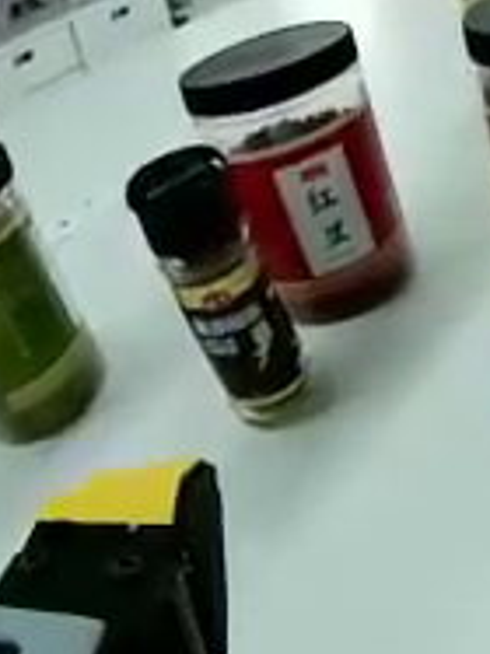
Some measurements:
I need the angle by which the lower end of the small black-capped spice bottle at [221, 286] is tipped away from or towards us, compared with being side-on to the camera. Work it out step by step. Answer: Ends: lower [288, 410]; upper [163, 157]
Axis, upper to lower (right, down, forward): [0.40, 0.77, 0.49]
Result: Away by 27°.
